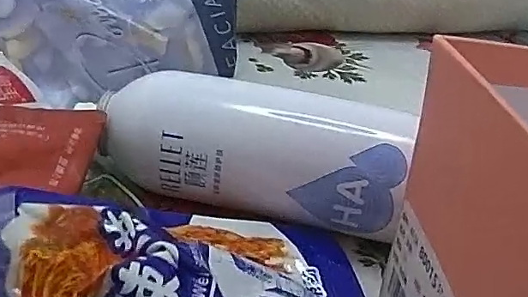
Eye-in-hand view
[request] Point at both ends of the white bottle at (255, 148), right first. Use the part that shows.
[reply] (409, 181) and (98, 122)
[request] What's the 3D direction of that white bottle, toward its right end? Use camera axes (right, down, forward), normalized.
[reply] x=0.98, y=0.17, z=-0.09
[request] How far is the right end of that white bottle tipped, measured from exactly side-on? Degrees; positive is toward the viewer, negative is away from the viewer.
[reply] 7
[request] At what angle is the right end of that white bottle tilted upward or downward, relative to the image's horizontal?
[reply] 11 degrees down
